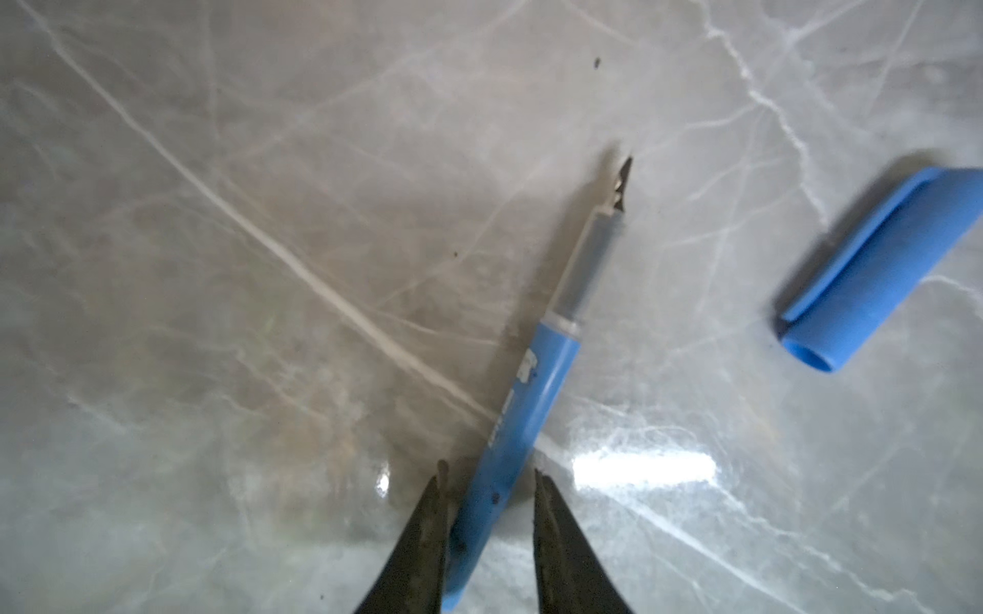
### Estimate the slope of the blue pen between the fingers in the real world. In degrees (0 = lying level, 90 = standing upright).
5°

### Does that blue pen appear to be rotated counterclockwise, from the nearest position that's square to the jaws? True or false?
false

